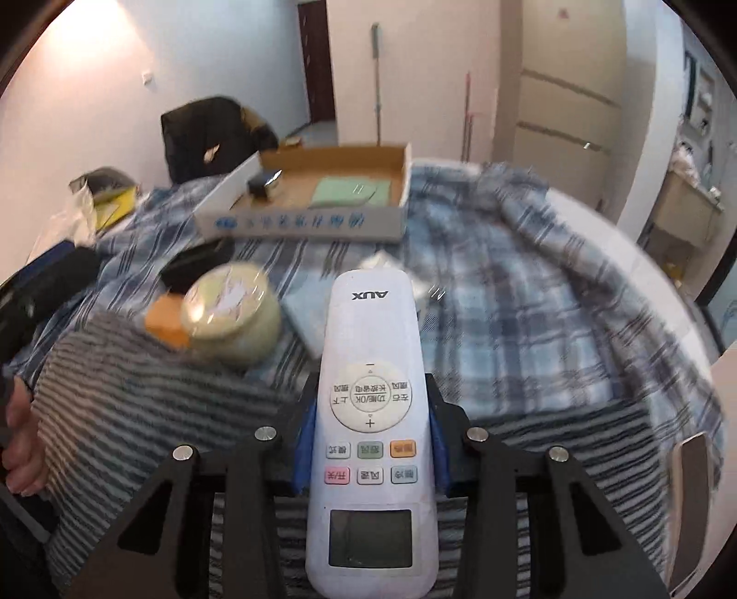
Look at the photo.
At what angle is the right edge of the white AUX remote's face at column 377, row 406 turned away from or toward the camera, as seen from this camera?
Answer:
Toward by 5 deg
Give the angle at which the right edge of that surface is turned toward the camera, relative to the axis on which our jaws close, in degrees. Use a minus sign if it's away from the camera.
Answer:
6
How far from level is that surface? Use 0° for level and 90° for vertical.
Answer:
3 deg
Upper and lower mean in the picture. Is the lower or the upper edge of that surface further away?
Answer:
Upper
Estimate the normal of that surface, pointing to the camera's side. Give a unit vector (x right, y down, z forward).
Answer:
(-0.10, -0.69, -0.72)
